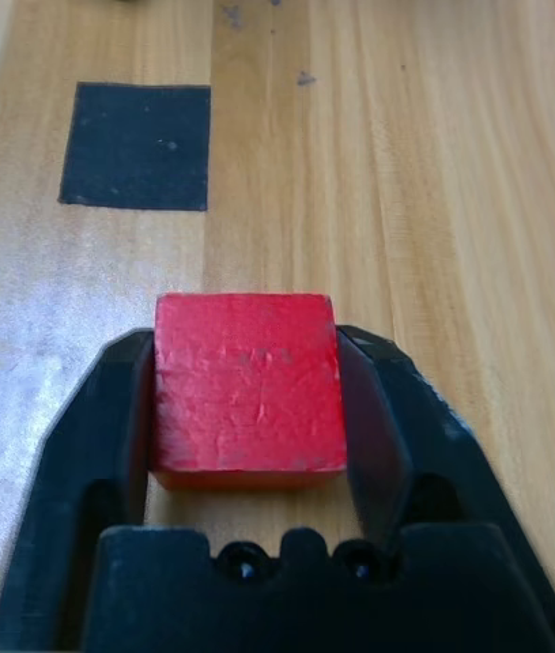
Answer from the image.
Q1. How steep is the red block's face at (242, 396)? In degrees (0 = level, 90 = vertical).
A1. 1 deg.

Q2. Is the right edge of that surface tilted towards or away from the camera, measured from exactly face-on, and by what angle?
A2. Away by 5 deg.

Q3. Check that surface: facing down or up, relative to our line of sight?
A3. Up.

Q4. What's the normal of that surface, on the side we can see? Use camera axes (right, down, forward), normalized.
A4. x=0.14, y=-0.40, z=-0.90

